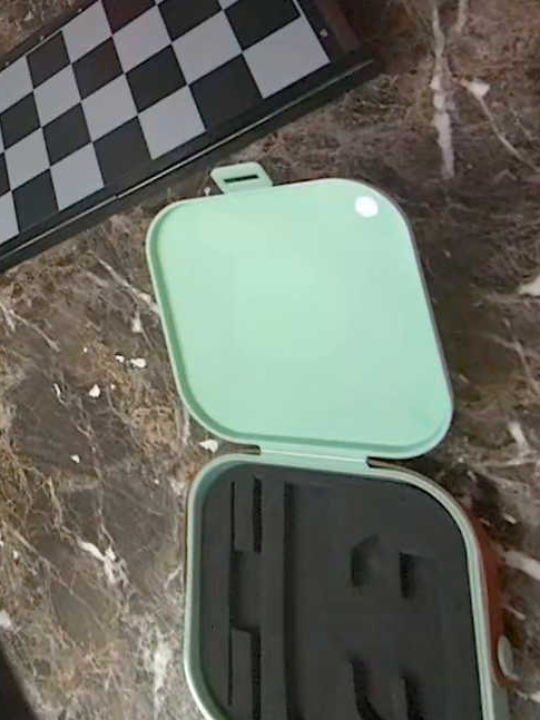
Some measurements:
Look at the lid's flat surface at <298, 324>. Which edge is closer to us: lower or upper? the upper edge
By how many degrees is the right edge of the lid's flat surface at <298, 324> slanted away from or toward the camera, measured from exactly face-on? toward the camera by 19 degrees
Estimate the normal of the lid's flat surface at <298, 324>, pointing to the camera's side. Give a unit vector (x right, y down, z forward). [-0.35, 0.30, -0.89]
